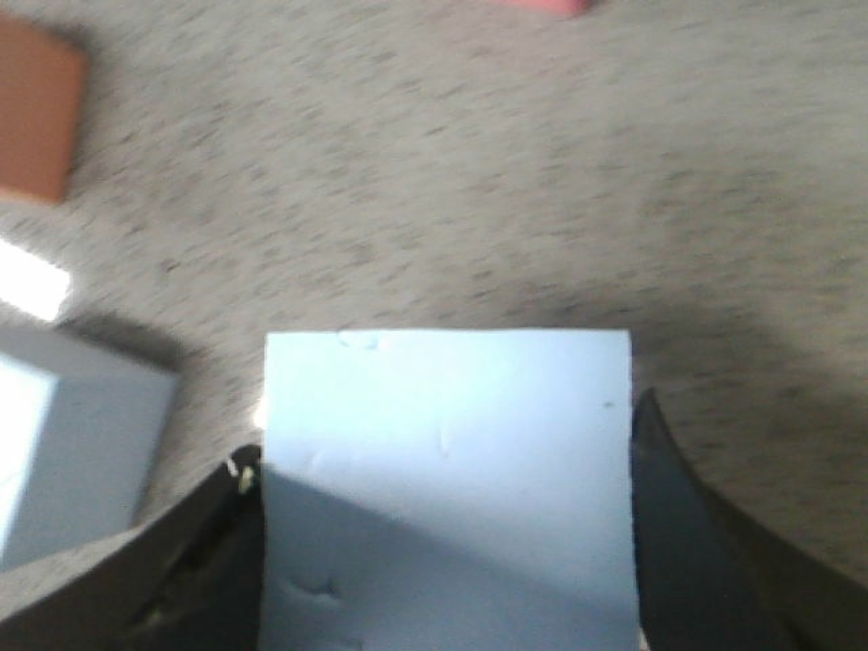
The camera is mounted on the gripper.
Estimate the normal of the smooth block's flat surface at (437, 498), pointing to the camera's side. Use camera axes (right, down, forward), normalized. (-0.08, -0.13, -0.99)
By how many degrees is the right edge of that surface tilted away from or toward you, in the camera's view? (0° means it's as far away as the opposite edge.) Toward by 4 degrees.
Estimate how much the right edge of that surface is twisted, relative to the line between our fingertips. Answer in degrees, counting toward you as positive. 4
